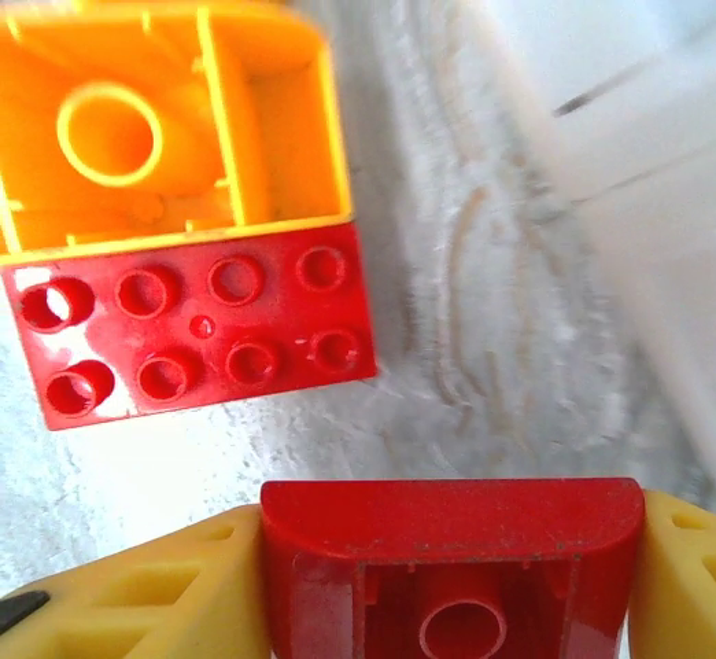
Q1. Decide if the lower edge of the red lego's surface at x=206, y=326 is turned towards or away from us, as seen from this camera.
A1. Away from us.

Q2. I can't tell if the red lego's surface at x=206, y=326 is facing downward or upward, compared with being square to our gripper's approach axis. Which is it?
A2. Upward.

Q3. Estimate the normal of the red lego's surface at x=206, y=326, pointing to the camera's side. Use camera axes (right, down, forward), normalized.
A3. (0.06, 0.20, -0.98)

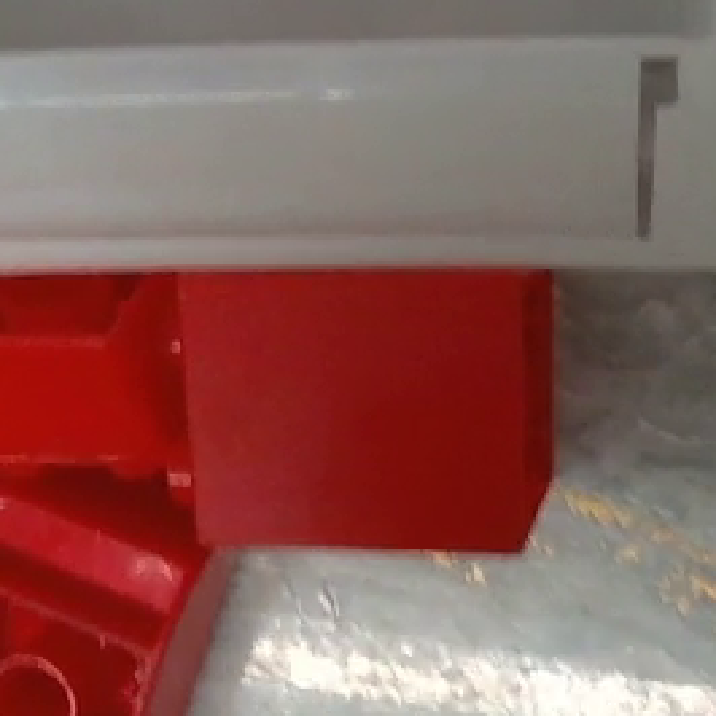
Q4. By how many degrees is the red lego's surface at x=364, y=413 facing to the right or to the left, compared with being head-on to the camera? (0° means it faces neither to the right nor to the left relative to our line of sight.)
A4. 15° to the left.

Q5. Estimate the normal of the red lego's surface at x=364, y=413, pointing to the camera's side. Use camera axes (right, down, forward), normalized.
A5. (-0.27, 0.17, -0.95)

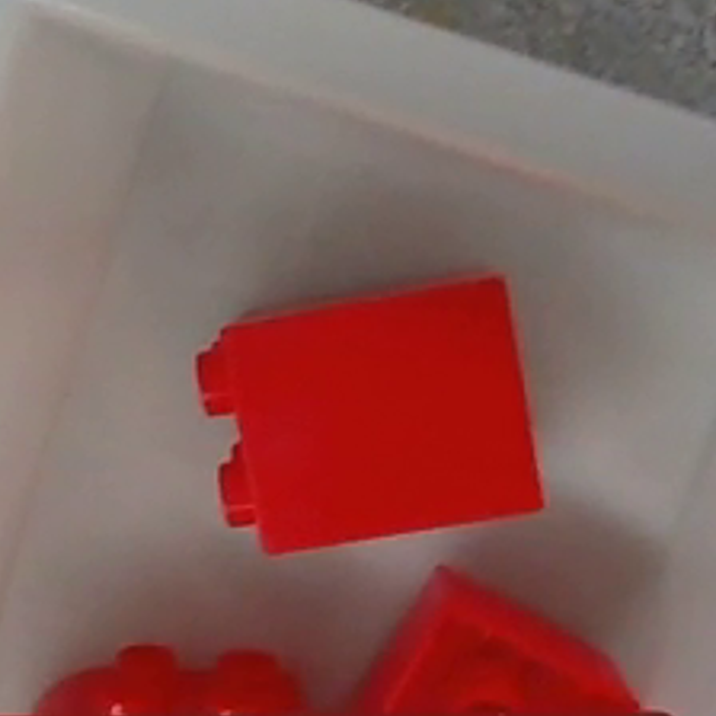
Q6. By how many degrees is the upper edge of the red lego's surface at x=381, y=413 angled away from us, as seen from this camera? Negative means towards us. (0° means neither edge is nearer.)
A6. -6

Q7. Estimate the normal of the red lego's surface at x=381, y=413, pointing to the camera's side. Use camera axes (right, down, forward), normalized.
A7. (0.08, 0.06, -0.99)

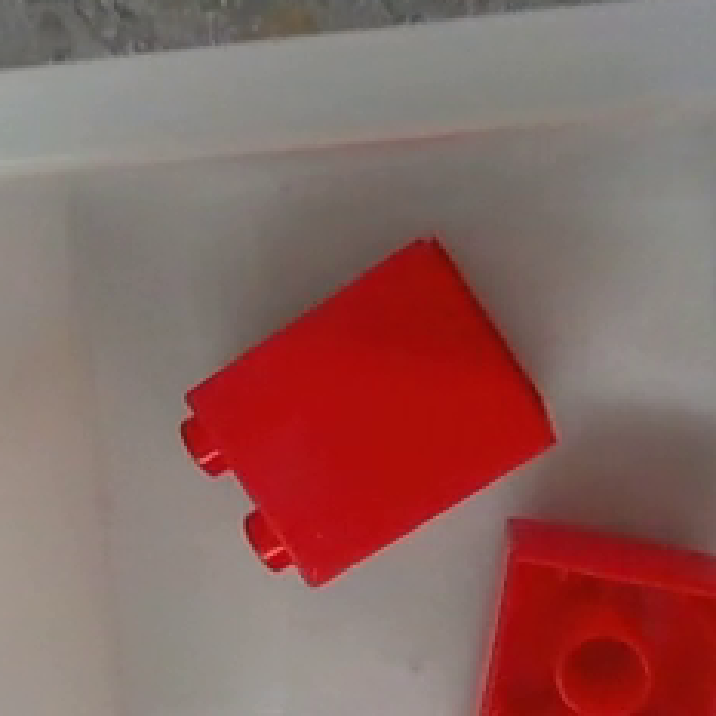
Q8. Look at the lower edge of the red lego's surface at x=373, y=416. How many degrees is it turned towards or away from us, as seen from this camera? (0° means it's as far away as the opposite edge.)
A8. 6° away from us.

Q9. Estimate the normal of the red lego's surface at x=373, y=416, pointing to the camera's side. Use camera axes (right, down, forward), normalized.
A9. (-0.05, 0.06, -1.00)

